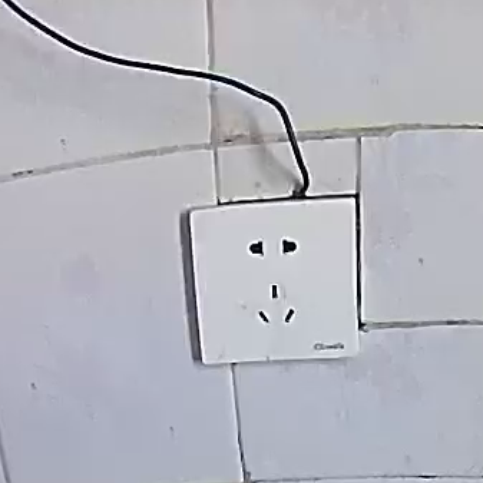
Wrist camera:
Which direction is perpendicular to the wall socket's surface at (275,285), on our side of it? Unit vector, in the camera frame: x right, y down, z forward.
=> (-0.21, 0.22, -0.95)
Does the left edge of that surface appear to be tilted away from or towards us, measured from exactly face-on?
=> Away
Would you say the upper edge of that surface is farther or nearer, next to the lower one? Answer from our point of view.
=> Nearer
